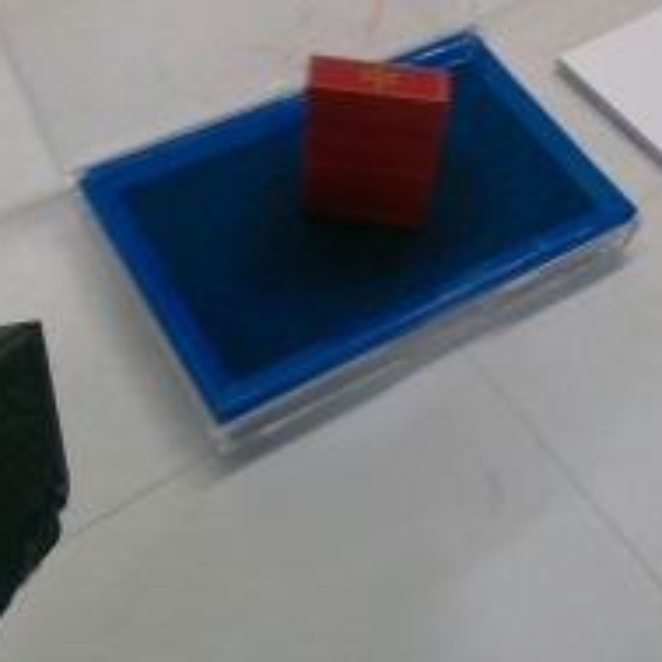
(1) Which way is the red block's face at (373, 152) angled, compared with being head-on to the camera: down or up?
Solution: down
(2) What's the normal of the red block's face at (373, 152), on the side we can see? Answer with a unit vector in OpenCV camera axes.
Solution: (-0.10, 0.65, -0.75)
